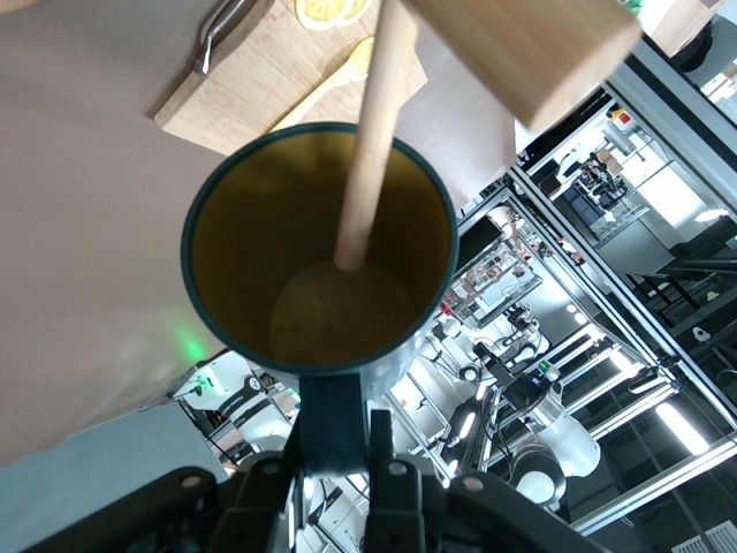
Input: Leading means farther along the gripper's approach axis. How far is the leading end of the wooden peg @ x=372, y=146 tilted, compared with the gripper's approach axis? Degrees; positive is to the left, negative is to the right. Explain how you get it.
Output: Ends: lower x=346, y=271; upper x=403, y=1
Axis, upper to lower (right, down, forward): x=-0.15, y=0.53, z=0.84
Fingers: x=0.01, y=-0.08, z=1.00
Result: 12
